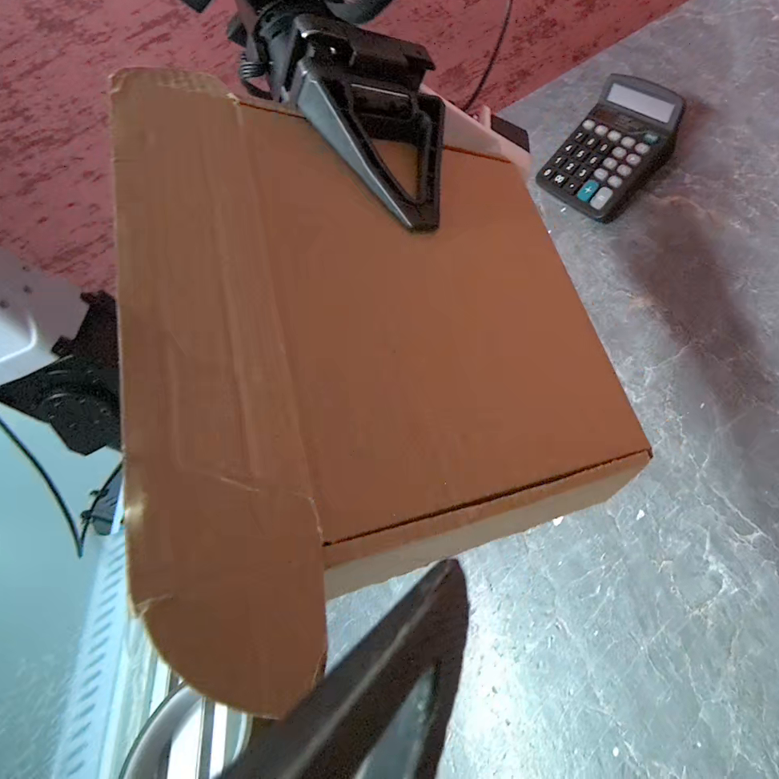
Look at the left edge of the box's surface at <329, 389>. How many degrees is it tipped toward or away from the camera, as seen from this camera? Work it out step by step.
Normal (right, down, forward): (0.26, -0.53, -0.81)
Result: Toward by 14 degrees.

